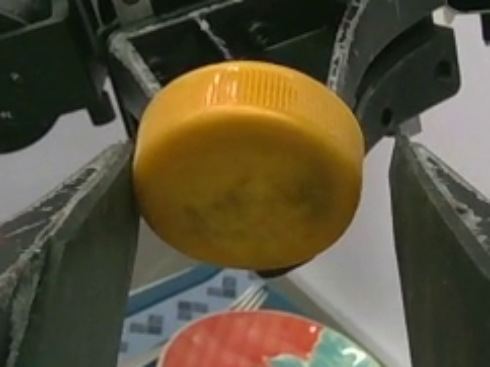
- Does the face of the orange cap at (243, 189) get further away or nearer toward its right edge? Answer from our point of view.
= Nearer.
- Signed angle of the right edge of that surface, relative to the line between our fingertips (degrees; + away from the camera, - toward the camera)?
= -5
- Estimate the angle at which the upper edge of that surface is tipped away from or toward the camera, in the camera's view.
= 41 deg toward the camera.
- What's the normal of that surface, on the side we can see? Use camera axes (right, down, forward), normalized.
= [-0.11, 0.64, -0.76]
